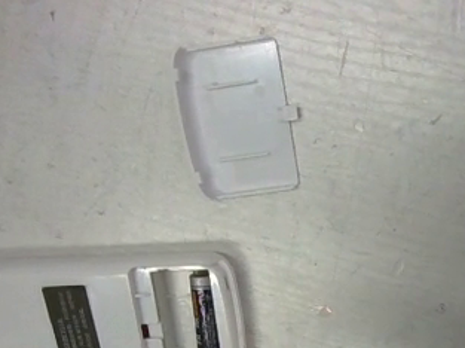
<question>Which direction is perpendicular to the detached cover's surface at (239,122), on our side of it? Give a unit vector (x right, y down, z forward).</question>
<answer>[-0.33, 0.07, -0.94]</answer>
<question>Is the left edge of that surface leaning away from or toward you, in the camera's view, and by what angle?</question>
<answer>away by 18°</answer>
